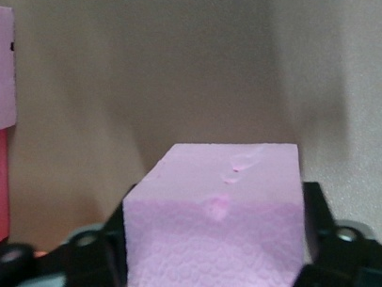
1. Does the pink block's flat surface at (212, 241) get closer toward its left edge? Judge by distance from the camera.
no
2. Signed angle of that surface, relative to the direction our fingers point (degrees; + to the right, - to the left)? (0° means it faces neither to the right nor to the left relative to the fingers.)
-4
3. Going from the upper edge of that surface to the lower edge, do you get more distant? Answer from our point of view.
yes
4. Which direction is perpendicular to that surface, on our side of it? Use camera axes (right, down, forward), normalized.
[-0.23, 0.23, -0.95]
